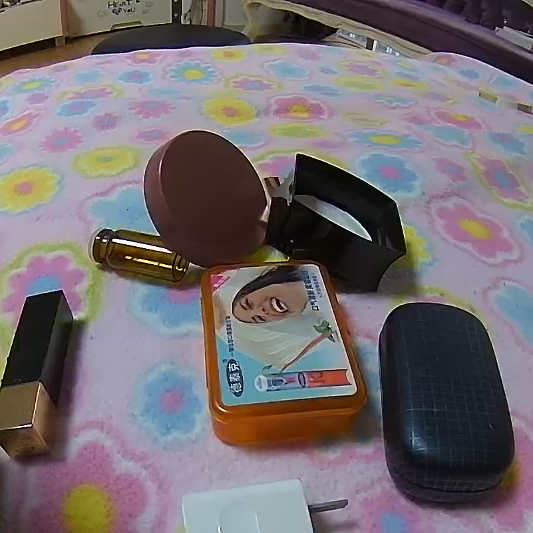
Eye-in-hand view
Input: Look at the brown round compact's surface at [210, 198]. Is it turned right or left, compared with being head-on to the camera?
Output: Right.
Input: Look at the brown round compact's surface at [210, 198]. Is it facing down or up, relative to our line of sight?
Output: Up.
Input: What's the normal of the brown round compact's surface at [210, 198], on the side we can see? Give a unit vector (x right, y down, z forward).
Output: (0.73, -0.21, -0.65)
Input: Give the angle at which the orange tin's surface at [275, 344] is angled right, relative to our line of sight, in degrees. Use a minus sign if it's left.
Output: 2
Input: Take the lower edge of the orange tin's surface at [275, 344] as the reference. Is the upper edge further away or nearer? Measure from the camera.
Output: Further away.
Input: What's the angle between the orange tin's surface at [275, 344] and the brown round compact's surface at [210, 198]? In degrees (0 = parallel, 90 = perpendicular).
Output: 55°.
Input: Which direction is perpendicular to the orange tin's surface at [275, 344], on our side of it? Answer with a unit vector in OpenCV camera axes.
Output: (0.01, -0.78, -0.62)
